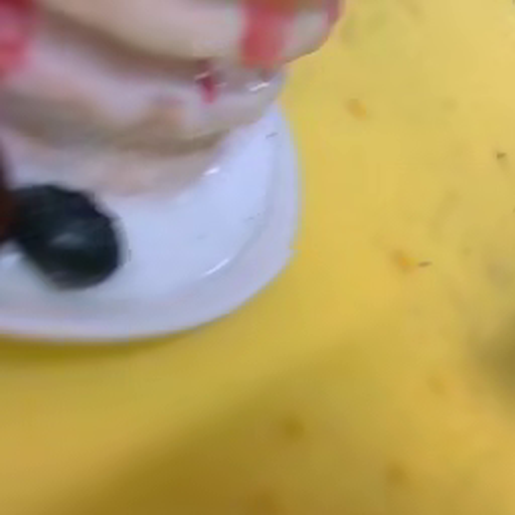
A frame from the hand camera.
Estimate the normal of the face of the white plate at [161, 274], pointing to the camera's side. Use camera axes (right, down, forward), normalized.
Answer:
(0.53, -0.60, -0.60)
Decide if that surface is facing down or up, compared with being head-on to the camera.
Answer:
Up.
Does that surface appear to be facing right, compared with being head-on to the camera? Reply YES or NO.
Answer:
YES
